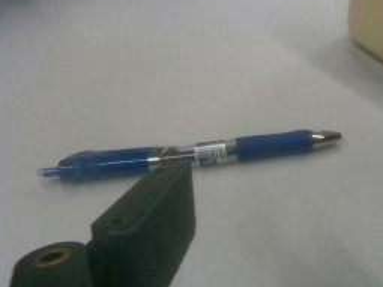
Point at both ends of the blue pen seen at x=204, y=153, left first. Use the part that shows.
x=39, y=172 and x=340, y=138
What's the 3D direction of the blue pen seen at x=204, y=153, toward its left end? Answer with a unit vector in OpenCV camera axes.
x=-0.98, y=0.12, z=0.17
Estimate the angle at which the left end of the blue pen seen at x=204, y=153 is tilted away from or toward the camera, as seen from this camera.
Away from the camera by 9°
